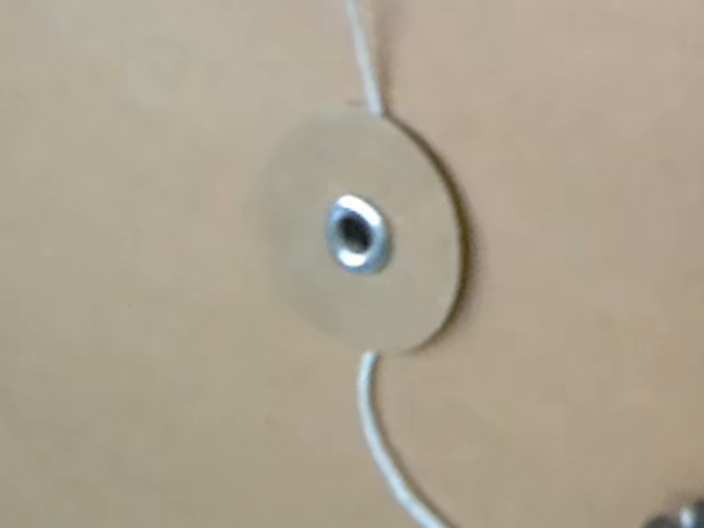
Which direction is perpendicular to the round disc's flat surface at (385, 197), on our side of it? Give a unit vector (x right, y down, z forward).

x=-0.60, y=0.42, z=-0.68

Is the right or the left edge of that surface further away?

the left edge

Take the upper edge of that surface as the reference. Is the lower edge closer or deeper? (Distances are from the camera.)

deeper

